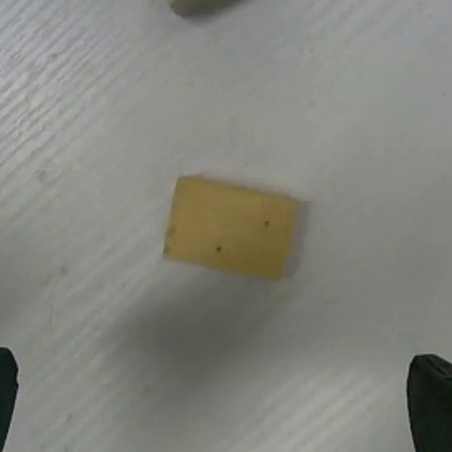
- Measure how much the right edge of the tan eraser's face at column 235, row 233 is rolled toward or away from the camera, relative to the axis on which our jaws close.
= 4° toward
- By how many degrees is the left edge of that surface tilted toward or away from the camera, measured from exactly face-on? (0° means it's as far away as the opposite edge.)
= 3° away
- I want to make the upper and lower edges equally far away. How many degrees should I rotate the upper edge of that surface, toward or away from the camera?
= turn it 6° away from the camera
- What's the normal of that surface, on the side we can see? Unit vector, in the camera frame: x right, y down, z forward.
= x=-0.07, y=0.09, z=-0.99
